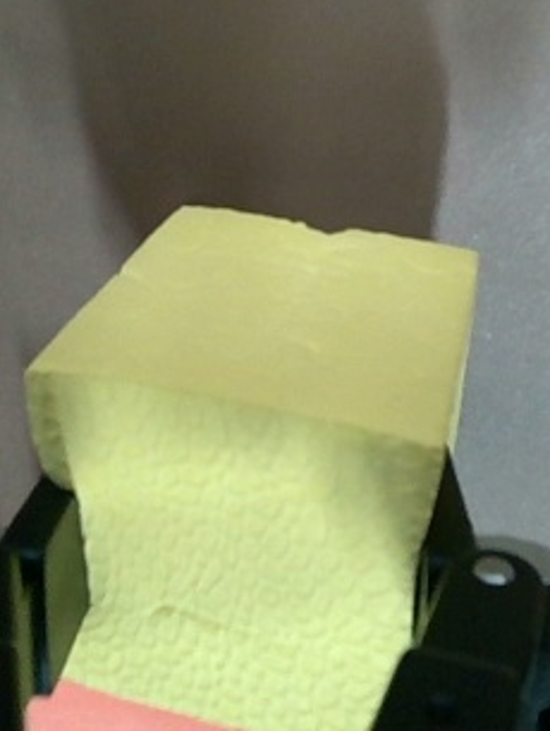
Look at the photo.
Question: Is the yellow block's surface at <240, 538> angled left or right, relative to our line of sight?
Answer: left

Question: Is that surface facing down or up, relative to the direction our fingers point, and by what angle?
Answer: down by 15°

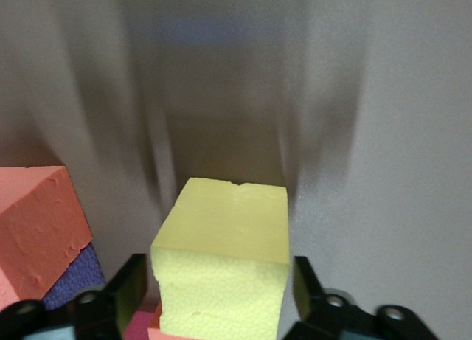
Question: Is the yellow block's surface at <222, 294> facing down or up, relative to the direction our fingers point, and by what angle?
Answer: down by 20°

